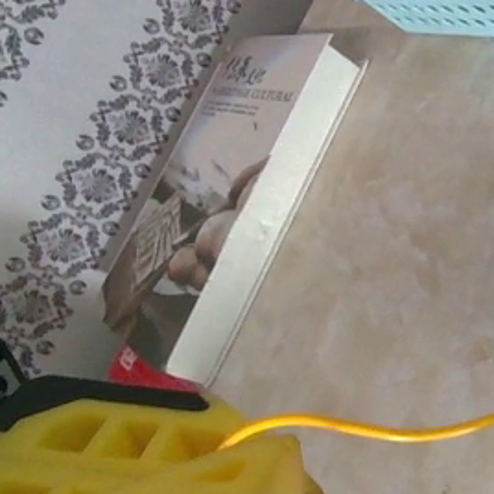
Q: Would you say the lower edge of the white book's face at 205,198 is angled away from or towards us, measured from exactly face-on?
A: towards us
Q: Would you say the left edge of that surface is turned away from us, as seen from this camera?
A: yes
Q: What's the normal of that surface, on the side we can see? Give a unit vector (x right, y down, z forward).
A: (-0.79, -0.38, -0.48)
